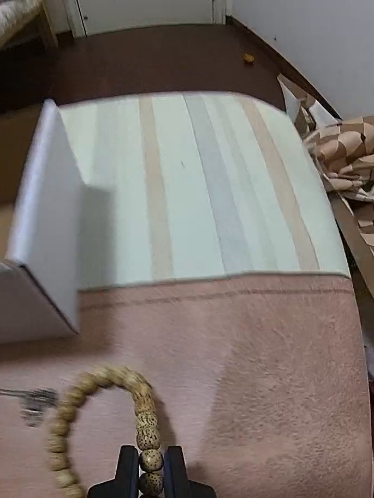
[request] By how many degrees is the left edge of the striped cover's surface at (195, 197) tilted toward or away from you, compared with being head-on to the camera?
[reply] 1° away
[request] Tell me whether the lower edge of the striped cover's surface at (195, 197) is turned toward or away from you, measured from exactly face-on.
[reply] toward
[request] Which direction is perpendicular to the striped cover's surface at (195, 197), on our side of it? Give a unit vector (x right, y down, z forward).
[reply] x=-0.02, y=-0.57, z=-0.82
